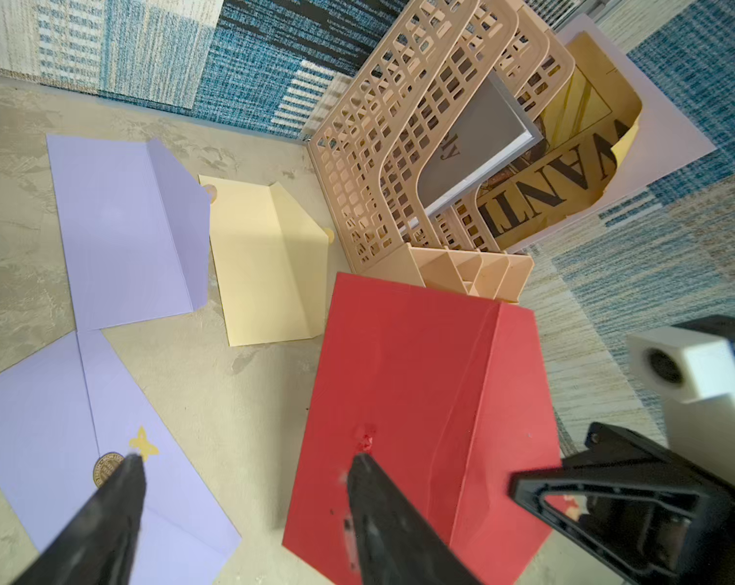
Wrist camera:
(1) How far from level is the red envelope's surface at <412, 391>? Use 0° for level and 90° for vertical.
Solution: 67 deg
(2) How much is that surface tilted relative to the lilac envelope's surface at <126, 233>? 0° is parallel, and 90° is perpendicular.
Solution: 68 deg
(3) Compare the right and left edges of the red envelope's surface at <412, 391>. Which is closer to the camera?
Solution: the right edge
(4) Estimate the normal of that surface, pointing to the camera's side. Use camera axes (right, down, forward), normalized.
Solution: x=-0.35, y=-0.12, z=-0.93
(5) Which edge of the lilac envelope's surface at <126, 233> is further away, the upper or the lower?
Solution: the upper edge
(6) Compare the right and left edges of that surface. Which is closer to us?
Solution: the left edge
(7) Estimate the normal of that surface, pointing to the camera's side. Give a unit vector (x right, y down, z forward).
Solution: x=0.67, y=-0.44, z=-0.60
